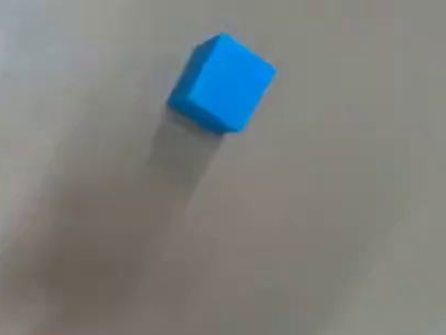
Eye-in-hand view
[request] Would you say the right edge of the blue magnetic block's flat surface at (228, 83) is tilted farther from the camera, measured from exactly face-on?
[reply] yes
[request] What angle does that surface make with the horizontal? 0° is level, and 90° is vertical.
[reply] 1 degree
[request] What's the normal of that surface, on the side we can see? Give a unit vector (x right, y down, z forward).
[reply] (0.42, 0.05, -0.91)
